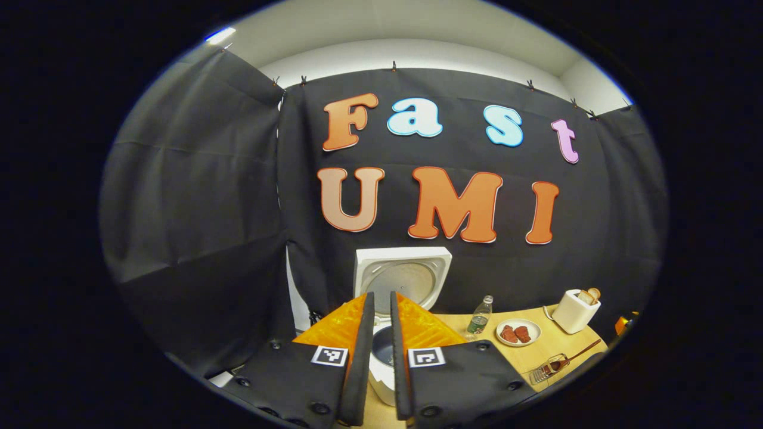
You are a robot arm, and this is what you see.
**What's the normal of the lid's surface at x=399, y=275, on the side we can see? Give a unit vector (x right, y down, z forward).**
[0.31, 0.27, -0.91]

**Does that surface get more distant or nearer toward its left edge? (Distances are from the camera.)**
Nearer.

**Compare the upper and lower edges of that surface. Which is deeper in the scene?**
Lower.

